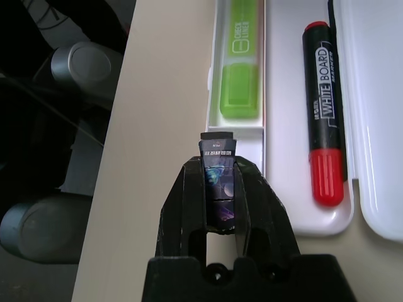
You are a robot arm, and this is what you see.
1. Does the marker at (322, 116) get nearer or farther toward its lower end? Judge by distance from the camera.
Nearer
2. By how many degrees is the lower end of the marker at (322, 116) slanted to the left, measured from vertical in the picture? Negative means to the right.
-4
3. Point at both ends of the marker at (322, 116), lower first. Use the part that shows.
(328, 205) and (315, 22)
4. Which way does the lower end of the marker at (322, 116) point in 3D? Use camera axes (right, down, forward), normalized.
x=-0.06, y=0.97, z=-0.25
